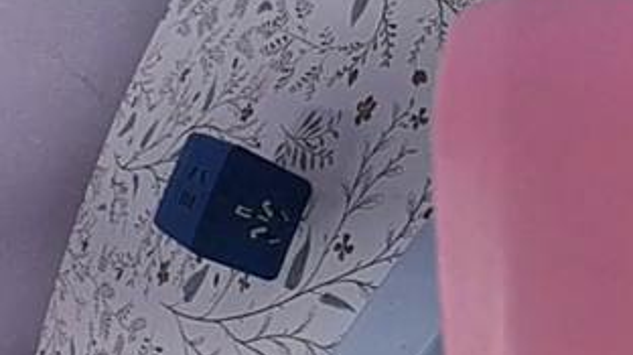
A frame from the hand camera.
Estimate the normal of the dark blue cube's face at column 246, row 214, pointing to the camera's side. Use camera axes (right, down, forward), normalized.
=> x=0.49, y=0.23, z=-0.84
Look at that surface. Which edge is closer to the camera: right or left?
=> left
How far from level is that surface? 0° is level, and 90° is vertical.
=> 87 degrees
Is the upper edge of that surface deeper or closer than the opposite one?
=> closer
